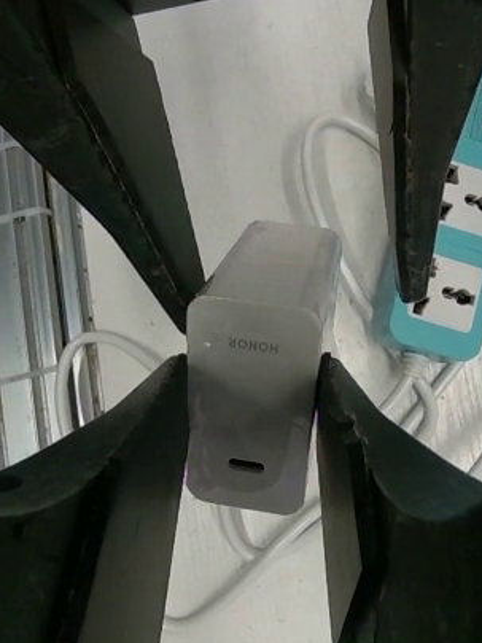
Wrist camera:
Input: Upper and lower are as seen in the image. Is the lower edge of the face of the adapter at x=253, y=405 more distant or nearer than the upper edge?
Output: More distant
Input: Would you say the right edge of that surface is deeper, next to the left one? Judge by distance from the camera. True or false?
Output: False
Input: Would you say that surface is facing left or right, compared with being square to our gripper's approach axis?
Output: Left
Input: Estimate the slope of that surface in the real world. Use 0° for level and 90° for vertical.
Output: 26 degrees
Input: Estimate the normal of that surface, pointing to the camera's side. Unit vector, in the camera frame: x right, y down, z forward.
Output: x=-0.20, y=0.40, z=-0.90
